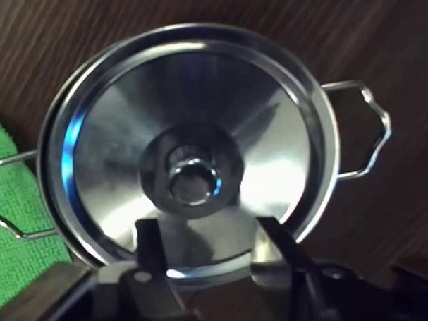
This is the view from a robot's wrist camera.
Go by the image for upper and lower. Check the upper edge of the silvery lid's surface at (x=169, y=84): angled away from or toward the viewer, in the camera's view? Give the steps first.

Normal (right, down, forward): [0.09, 0.33, -0.94]
Result: toward the viewer

